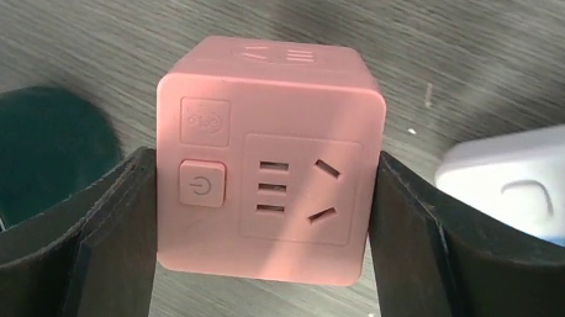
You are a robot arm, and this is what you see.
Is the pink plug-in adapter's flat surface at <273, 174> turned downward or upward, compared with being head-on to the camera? Down.
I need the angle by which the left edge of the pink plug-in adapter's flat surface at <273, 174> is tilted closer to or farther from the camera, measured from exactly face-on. 1 deg farther.
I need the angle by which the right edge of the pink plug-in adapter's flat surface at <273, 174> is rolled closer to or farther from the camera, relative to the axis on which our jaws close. 1 deg closer.
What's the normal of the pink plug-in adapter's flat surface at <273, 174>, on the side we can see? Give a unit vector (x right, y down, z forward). (0.00, 0.34, -0.94)
